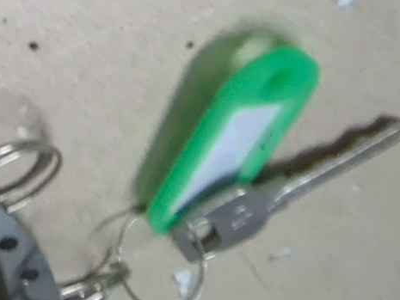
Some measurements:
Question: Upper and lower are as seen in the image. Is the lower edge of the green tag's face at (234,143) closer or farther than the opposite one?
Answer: farther

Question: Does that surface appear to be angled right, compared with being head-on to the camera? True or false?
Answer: true

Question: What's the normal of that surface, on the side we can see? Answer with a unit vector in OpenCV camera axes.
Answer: x=0.51, y=0.76, z=-0.41

